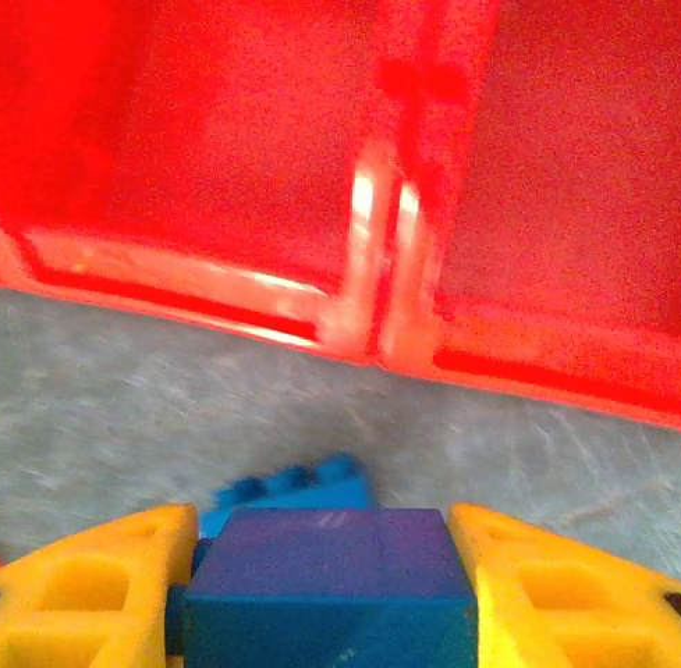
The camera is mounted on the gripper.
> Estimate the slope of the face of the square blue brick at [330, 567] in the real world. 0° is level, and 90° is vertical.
78 degrees
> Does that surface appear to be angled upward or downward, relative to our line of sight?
up
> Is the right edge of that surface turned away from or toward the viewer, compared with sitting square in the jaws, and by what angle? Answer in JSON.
{"direction": "away", "degrees": 1}
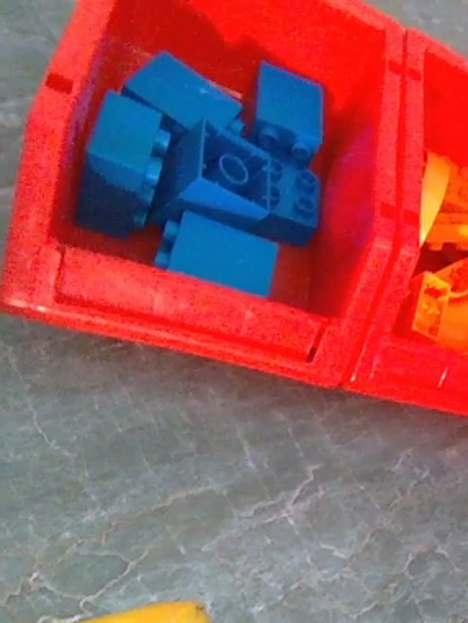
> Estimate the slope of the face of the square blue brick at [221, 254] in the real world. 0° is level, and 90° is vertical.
1 degree
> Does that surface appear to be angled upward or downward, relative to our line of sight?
up
